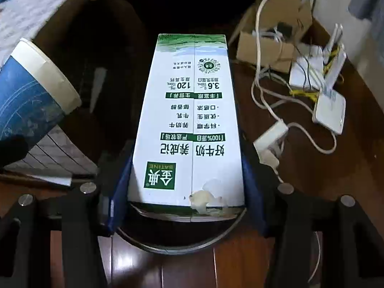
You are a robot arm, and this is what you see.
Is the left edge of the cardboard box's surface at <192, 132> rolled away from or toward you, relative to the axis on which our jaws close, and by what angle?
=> 0°
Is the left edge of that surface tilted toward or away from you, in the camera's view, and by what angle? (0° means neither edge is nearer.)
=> Toward by 2°
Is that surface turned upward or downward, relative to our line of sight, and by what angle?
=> Up by 30°
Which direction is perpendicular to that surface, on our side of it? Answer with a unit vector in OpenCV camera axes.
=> (0.03, -0.46, -0.89)
